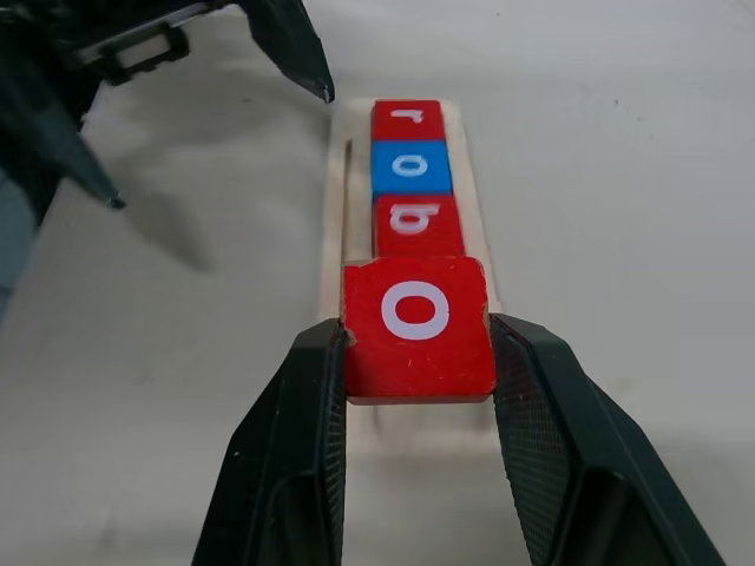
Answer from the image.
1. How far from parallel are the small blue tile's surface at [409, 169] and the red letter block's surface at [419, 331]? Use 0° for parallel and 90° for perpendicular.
1°.
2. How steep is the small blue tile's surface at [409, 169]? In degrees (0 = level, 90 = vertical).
1°.
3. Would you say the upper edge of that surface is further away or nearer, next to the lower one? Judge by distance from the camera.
Further away.
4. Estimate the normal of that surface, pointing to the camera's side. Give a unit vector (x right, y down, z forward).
(-0.01, -0.57, -0.82)
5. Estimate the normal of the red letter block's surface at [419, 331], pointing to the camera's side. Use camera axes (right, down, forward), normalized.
(-0.03, -0.56, -0.83)
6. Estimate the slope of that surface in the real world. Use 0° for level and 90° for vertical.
2°.
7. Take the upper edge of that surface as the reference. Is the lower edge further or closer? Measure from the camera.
Closer.
